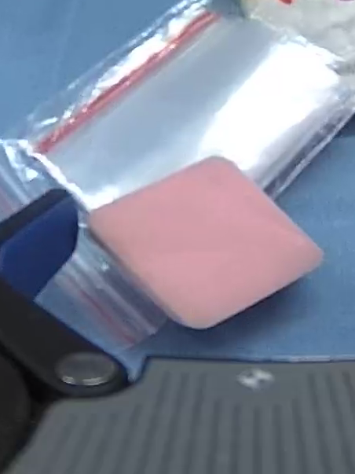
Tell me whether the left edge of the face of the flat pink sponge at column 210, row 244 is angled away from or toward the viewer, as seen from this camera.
Toward.

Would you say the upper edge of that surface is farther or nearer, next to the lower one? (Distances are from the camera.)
Farther.

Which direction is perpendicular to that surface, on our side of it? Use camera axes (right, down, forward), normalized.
x=0.08, y=-0.47, z=-0.88

